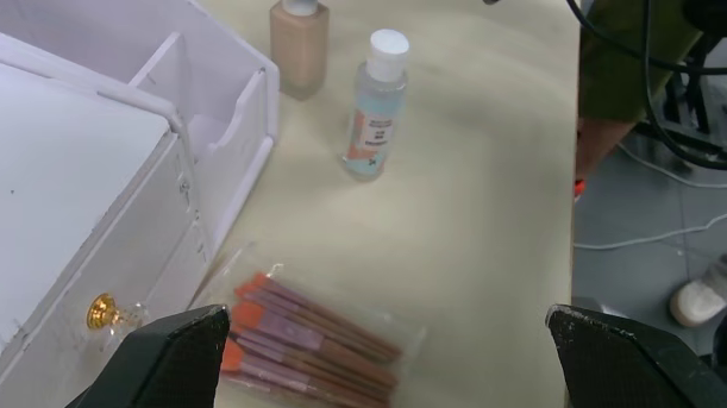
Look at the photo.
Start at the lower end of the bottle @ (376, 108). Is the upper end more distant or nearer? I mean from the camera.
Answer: Nearer
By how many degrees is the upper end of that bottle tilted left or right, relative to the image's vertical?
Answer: Right by 13°
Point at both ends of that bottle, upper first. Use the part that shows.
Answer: (395, 30) and (360, 179)
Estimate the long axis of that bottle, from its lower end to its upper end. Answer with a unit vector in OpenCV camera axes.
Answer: [0.18, -0.70, -0.69]
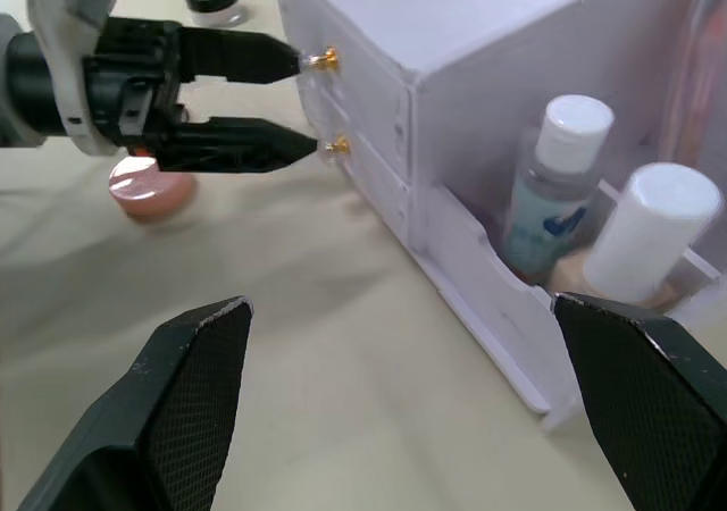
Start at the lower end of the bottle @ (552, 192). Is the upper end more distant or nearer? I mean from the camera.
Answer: Nearer
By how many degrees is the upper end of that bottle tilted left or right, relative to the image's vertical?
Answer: Right by 18°
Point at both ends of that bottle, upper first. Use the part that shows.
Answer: (583, 96) and (523, 280)
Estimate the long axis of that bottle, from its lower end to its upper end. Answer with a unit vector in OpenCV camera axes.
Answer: [-0.05, -0.70, -0.72]
